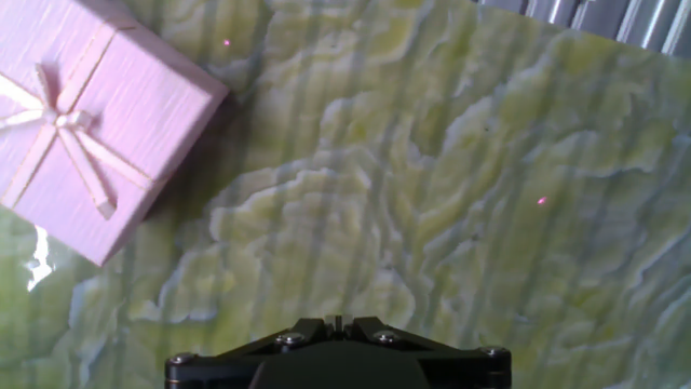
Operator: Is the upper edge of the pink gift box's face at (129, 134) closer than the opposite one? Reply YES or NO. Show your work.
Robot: Normal (right, down, forward): [0.01, 0.27, -0.96]
Result: YES
